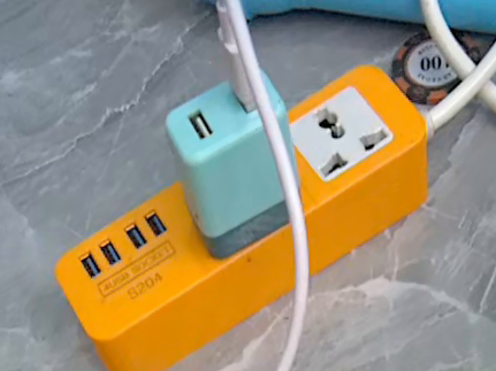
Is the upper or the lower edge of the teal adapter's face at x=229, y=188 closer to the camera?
The upper edge
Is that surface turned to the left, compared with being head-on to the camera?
No
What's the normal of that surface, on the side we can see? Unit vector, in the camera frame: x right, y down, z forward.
x=0.38, y=0.57, z=-0.73
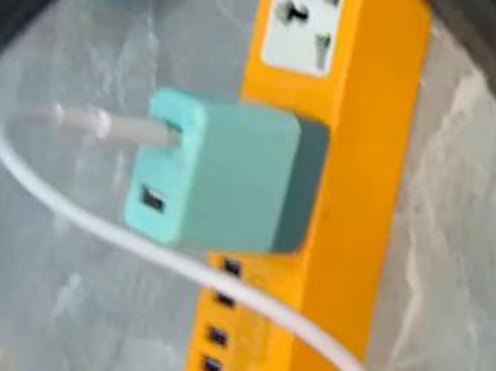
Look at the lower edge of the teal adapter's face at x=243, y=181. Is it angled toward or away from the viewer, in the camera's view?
Away
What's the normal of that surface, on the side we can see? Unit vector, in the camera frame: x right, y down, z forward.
x=0.54, y=0.24, z=-0.81
